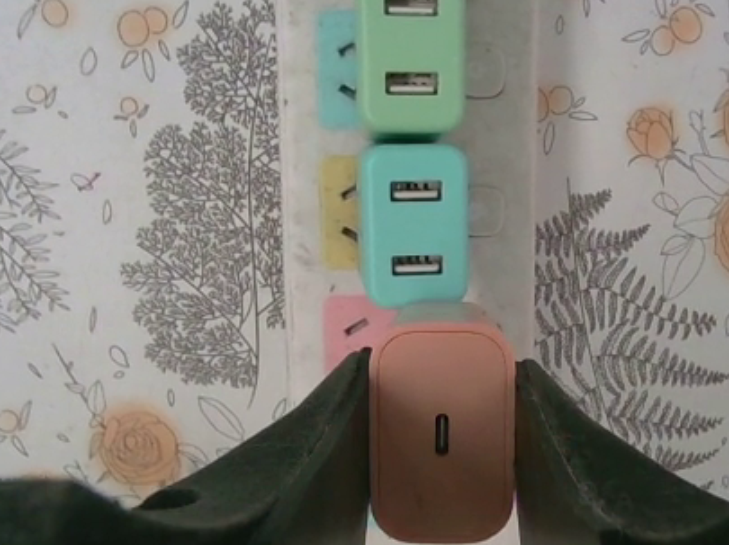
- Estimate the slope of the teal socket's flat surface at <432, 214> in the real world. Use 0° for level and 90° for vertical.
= 3°
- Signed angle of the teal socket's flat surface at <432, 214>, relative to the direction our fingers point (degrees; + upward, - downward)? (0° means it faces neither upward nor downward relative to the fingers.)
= 44
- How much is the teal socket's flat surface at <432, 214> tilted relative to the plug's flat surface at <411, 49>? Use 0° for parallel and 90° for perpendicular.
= 3°
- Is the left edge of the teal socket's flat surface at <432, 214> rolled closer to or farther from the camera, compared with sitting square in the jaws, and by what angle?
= 9° closer
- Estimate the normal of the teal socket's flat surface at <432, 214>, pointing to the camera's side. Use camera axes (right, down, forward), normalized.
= (0.02, 0.10, -1.00)
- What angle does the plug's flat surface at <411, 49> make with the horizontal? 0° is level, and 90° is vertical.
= 0°
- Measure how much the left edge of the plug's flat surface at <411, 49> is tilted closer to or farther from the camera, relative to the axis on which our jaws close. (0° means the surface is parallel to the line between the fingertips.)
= 6° closer
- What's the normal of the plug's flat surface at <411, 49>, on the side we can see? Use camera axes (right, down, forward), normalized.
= (-0.01, 0.13, -0.99)
